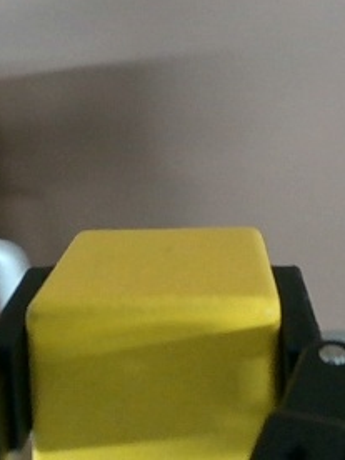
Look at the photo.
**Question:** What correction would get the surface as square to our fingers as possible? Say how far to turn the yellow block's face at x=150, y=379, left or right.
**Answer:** turn it right by 3 degrees

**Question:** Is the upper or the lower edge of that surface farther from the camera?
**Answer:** lower

